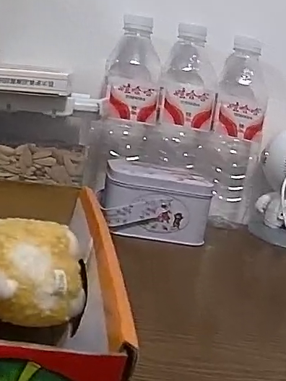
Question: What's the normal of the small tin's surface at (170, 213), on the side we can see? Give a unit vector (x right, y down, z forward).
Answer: [0.21, 0.18, -0.96]

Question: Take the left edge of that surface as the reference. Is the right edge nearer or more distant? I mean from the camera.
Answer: more distant

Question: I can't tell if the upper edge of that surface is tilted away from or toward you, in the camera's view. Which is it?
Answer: toward

